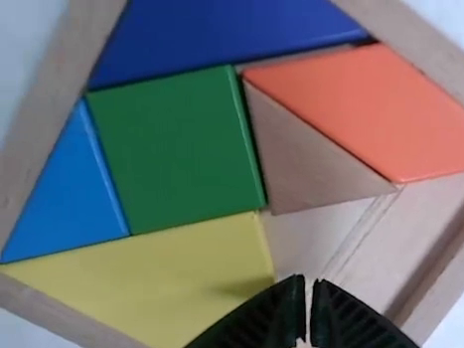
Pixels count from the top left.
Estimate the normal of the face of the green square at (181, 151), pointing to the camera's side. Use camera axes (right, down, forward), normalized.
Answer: (-0.13, 0.15, -0.98)
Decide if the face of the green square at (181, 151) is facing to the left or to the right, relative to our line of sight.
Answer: To the left
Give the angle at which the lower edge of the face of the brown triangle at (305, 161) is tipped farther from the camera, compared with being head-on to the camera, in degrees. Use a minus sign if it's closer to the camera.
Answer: 8
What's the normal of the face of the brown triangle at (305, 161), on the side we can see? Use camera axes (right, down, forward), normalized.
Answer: (-0.13, 0.17, -0.98)
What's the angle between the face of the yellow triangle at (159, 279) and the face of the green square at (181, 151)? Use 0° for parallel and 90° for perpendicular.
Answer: 1 degree
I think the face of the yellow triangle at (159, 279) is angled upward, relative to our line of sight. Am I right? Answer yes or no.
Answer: No
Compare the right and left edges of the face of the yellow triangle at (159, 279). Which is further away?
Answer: The left edge
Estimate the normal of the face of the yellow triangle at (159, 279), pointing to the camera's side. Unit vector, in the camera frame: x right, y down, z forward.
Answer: (-0.11, 0.16, -0.98)
